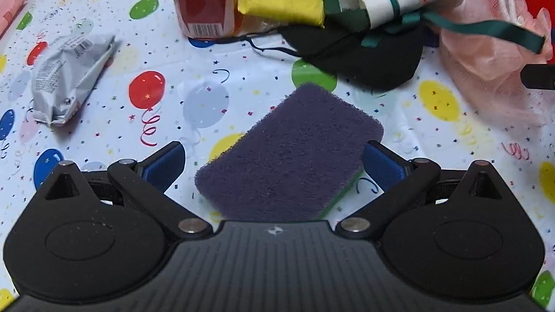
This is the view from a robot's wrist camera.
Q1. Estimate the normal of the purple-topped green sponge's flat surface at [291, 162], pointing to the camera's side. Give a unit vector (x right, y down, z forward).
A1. (-0.04, -0.44, -0.90)

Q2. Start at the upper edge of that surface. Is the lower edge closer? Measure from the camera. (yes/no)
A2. yes

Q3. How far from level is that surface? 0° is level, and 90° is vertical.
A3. 1°

